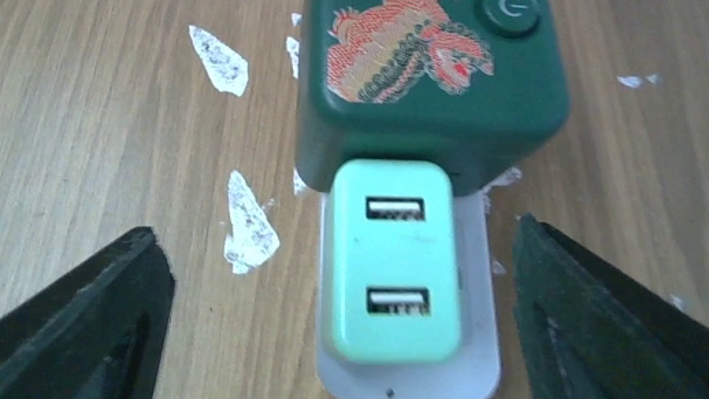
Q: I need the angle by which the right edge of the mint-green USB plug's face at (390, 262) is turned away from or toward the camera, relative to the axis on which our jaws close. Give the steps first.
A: Normal (right, down, forward): [0.10, -0.21, -0.97]
Line between the fingertips: [1.00, -0.01, 0.02]
Result: Away by 5 deg.
